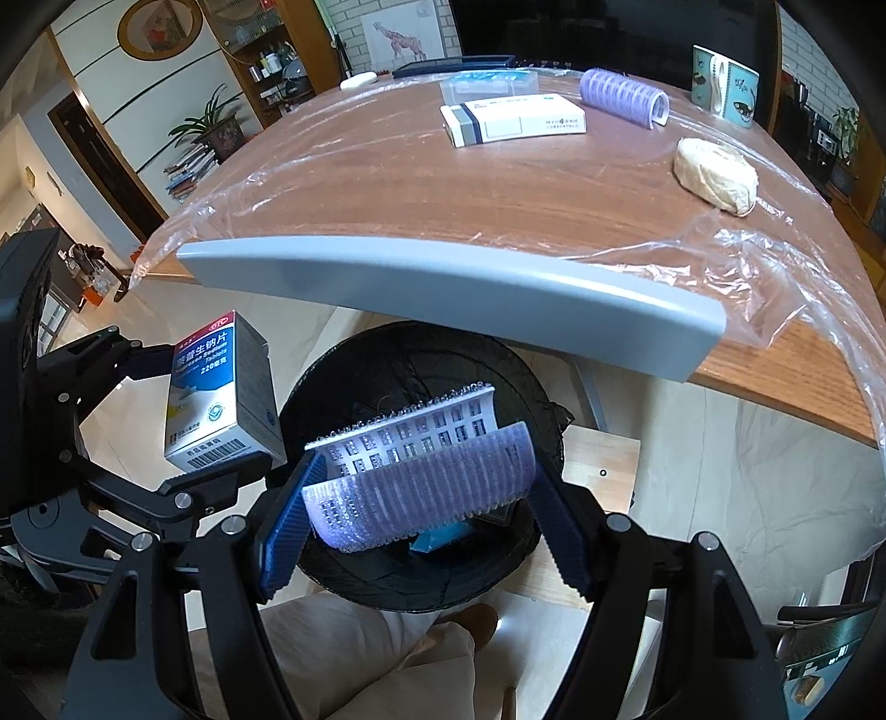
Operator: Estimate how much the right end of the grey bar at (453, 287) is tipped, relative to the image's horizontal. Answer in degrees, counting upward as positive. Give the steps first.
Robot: Ends: right (723, 351); left (176, 264)
Result: -9
